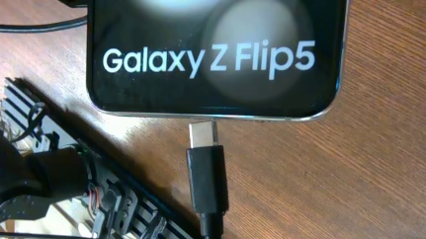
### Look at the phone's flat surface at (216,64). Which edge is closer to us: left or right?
The right edge.

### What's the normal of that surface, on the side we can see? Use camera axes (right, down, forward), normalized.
[-0.30, -0.06, -0.95]

